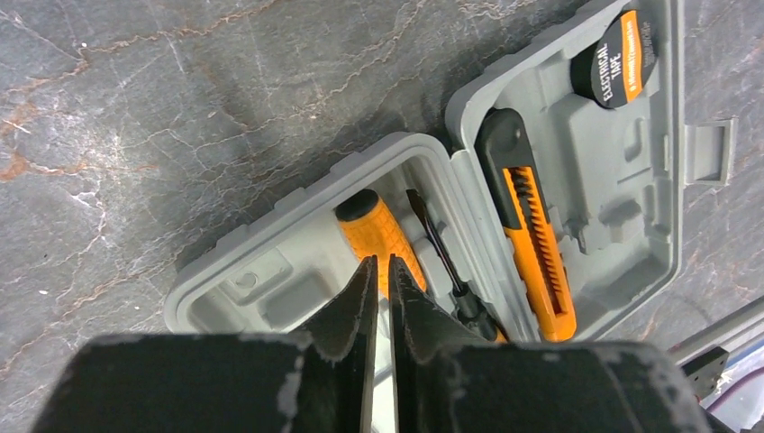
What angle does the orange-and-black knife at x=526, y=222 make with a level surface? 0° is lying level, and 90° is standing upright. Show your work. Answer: Ends: lower x=564, y=340; upper x=491, y=112
Axis, upper to lower (right, down, forward): [0.43, 0.75, 0.51]
Up: [0.38, 0.39, -0.84]
Result: 2 deg
